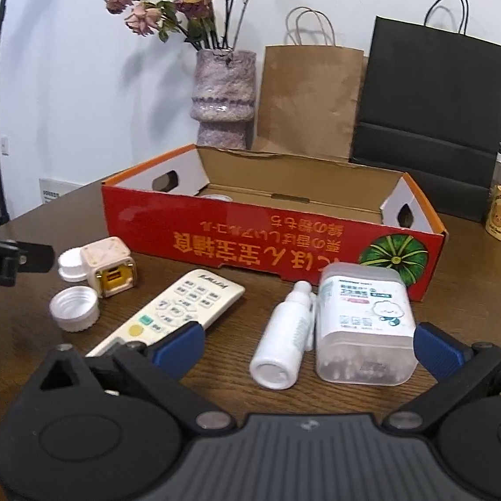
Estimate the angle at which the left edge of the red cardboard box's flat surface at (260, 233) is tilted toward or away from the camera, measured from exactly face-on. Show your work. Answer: Normal (right, down, forward): (-0.27, 0.50, -0.82)
Result: 16° away
